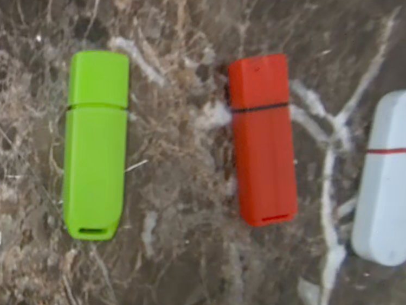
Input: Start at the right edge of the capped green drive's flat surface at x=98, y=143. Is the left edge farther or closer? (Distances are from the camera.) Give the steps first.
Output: Normal (right, down, forward): [0.58, 0.01, -0.82]
Result: Closer.
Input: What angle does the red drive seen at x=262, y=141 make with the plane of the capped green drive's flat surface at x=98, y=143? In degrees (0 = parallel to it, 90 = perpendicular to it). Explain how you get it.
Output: Ends: upper x=253, y=56; lower x=271, y=227
Axis, lower to upper (right, down, forward): [-0.11, -0.99, -0.12]
Other normal: [0.58, 0.01, -0.82]
Result: 1°.
